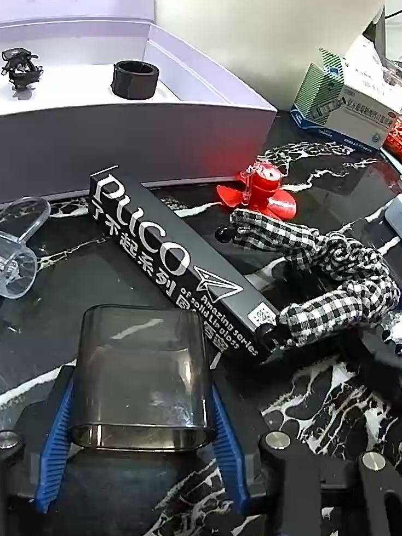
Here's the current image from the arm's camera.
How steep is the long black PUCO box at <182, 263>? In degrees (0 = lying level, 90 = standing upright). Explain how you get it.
Ends: right <271, 353>; left <91, 176>
Axis, left to right (right, down, forward): [0.69, 0.67, -0.26]
Up: [0.29, -0.60, -0.75]
Result: 0 deg
